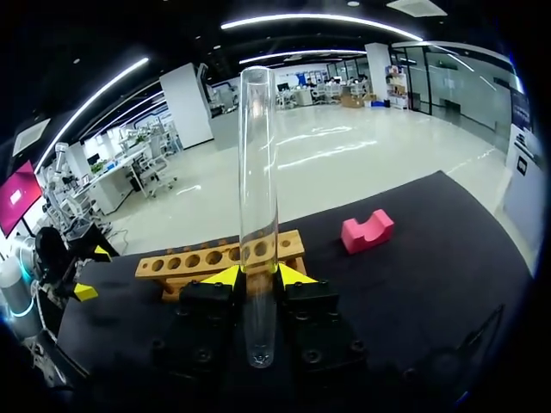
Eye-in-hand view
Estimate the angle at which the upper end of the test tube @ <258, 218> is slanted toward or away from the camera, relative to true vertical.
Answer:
30 deg away from the camera
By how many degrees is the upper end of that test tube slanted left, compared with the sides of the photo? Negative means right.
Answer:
0
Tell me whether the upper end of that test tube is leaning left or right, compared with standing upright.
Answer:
right
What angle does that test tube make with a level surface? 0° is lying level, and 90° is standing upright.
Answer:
55 deg
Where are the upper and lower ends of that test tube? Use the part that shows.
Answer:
<258, 66> and <261, 367>
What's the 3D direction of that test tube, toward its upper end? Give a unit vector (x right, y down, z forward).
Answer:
[0.00, -1.00, -0.07]
